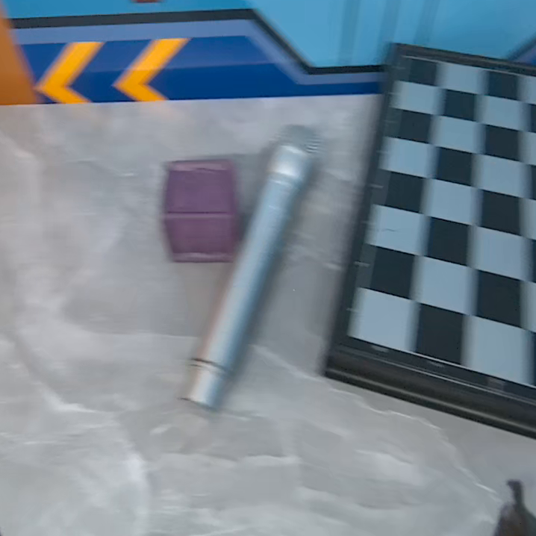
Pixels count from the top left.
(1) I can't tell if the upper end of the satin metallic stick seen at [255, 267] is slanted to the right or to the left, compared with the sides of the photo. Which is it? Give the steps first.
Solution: Ends: upper [306, 127]; lower [203, 408]
Result: Right.
